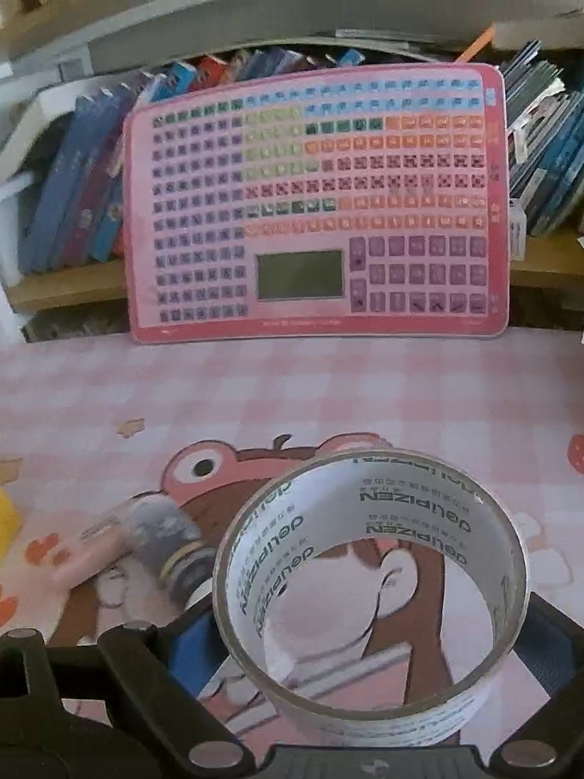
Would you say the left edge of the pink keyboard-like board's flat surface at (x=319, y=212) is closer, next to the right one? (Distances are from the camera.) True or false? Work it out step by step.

Normal (right, down, forward): [-0.29, 0.23, -0.93]
Result: false

